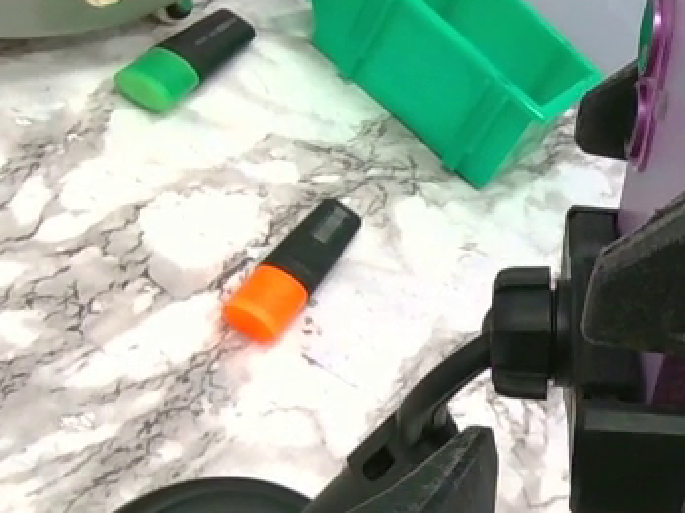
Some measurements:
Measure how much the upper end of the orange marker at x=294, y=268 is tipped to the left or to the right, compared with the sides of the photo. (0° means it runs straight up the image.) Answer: 40 degrees to the right
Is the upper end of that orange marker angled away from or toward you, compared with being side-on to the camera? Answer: away from me
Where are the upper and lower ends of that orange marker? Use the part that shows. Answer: x=346, y=206 and x=240, y=333
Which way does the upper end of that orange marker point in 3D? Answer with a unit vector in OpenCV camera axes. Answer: (0.40, -0.54, 0.74)
